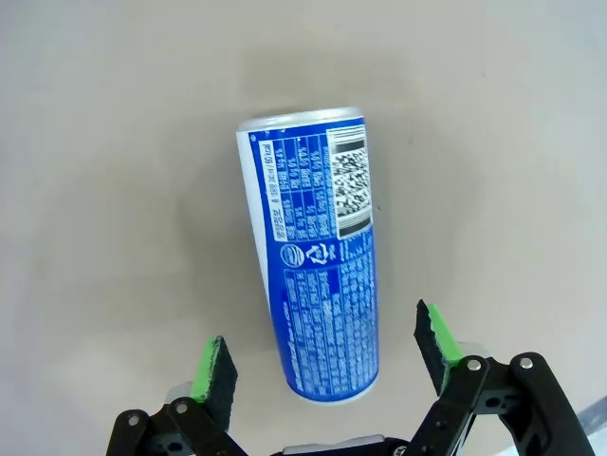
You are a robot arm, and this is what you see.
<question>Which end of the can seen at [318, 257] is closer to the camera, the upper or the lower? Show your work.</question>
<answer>Ends: upper [297, 112]; lower [337, 401]
Axis, lower to upper (right, down, forward): (-0.14, -0.93, -0.33)
Result: upper</answer>
